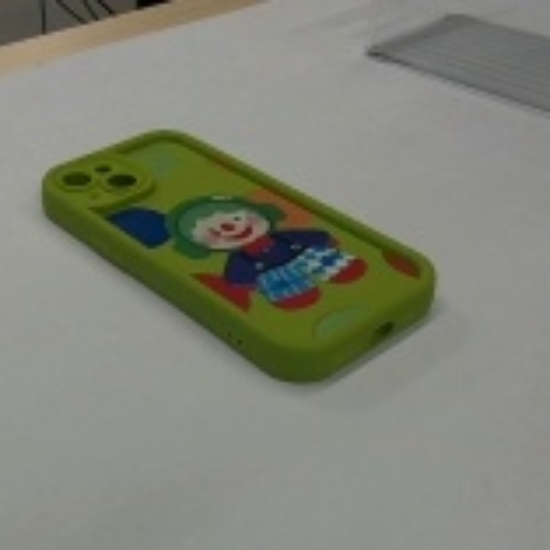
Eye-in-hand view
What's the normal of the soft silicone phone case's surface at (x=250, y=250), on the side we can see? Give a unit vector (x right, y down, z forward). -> [0.10, -0.82, -0.56]
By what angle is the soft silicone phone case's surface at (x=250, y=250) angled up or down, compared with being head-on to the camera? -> Up by 57 degrees.
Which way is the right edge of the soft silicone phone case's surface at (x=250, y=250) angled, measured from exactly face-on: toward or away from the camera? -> Away.
